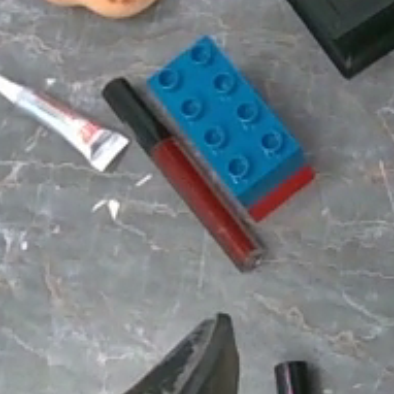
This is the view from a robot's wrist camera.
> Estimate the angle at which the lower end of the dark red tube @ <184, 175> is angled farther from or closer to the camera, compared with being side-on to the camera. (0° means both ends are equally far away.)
25° closer to the camera.
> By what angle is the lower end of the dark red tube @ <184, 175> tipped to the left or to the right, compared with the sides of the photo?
38° to the right.
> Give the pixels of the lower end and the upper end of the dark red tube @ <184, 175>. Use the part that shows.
<254, 265> and <110, 82>
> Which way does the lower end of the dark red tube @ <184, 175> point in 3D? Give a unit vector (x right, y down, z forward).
x=0.56, y=0.73, z=-0.39
